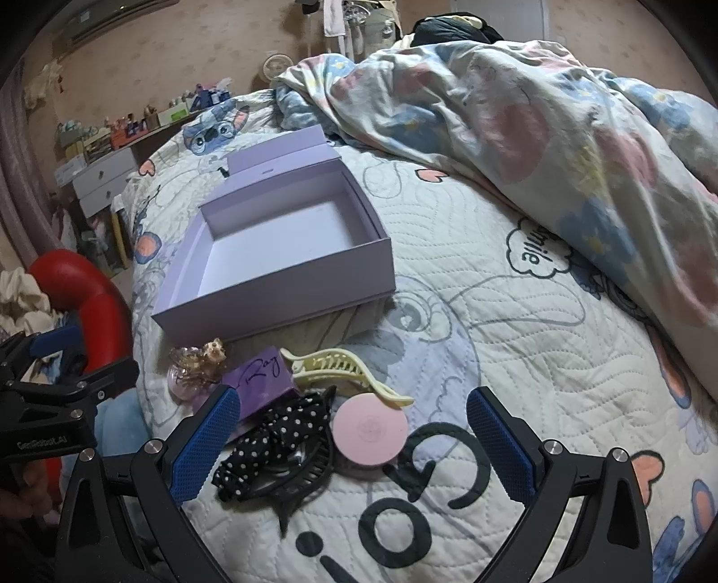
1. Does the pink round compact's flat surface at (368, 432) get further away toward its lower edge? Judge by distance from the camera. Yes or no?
no
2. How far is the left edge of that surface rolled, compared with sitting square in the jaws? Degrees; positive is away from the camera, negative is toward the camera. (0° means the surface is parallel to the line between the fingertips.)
2
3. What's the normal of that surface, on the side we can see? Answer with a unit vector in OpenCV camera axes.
[-0.01, -0.61, -0.79]
